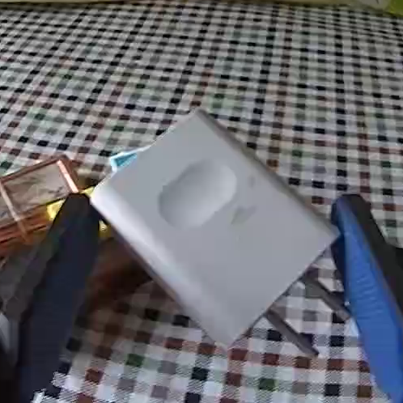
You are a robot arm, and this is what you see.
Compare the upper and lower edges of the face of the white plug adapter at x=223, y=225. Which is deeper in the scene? upper
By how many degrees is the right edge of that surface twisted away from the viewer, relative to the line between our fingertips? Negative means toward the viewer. 1
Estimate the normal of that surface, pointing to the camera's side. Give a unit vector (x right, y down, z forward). x=0.00, y=-0.29, z=-0.96
